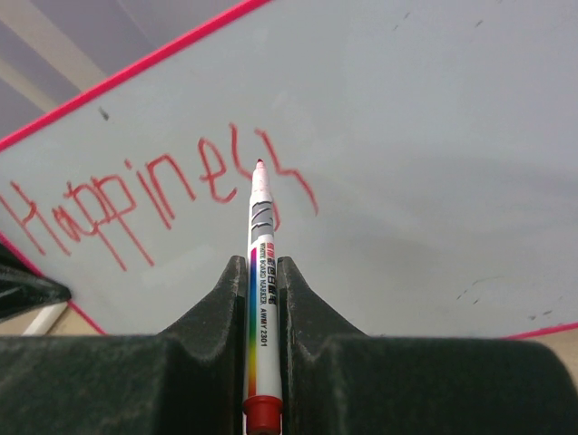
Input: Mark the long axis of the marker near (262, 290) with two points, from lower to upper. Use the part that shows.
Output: (265, 434) and (260, 159)
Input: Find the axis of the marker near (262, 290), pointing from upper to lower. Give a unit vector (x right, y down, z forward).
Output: [0.07, 0.56, -0.83]
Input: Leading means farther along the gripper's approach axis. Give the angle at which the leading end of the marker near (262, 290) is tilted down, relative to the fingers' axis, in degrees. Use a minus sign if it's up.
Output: 12
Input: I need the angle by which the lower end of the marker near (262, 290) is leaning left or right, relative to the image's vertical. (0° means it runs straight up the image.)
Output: 1° right
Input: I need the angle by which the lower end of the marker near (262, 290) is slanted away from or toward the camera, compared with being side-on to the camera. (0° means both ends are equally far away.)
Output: 52° toward
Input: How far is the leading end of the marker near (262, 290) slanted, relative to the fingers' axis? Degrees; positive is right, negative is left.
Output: -1
